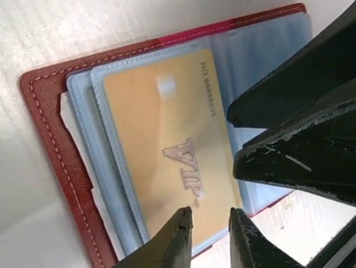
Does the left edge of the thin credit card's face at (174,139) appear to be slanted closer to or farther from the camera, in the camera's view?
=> closer
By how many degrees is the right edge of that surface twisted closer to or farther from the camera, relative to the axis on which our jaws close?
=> farther by 39 degrees
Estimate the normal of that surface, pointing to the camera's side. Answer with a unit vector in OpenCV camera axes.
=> [0.56, 0.09, -0.83]
